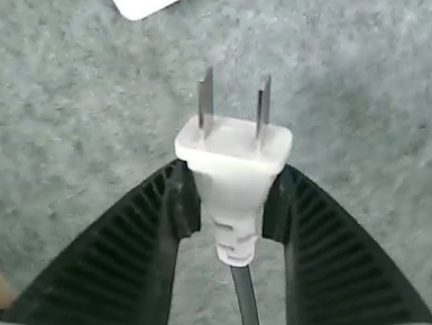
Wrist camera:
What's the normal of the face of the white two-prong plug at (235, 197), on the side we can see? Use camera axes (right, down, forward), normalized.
(-0.28, 0.63, -0.73)
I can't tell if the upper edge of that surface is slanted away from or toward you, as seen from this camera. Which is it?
toward
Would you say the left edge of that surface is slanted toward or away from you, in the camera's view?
away
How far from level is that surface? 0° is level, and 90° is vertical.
16°
